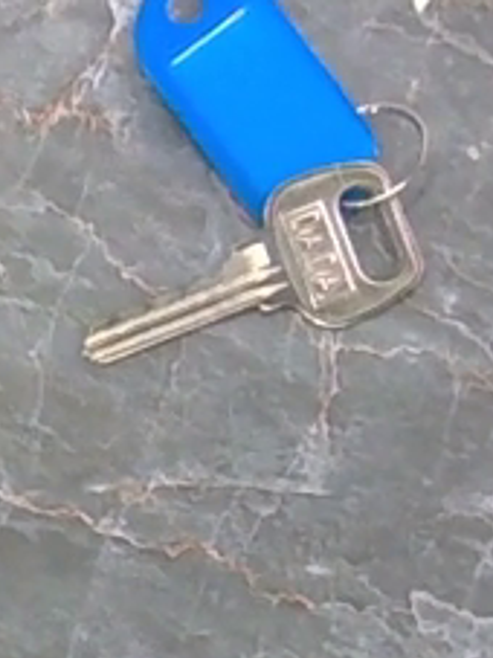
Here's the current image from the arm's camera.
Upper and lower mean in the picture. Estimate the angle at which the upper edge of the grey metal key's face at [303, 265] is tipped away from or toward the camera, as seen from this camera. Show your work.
Normal (right, down, forward): [0.19, -0.27, -0.95]
Result: 18 degrees away.

